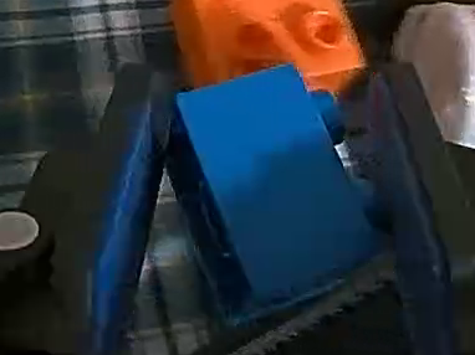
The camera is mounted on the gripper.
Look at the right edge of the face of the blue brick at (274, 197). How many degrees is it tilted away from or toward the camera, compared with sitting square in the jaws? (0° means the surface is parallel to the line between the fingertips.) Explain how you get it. Normal (right, down, forward): (0.02, -0.27, -0.96)
Line between the fingertips: (1.00, 0.01, -0.01)
Result: 2 deg away
